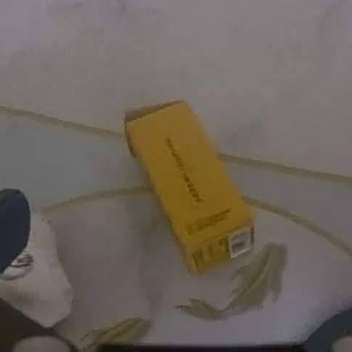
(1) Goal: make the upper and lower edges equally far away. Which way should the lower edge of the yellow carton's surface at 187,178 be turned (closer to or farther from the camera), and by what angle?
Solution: turn it farther from the camera by 28°
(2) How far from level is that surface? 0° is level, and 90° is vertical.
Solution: 2°
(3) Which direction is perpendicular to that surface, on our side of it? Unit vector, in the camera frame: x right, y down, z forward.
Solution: (-0.14, -0.47, -0.87)
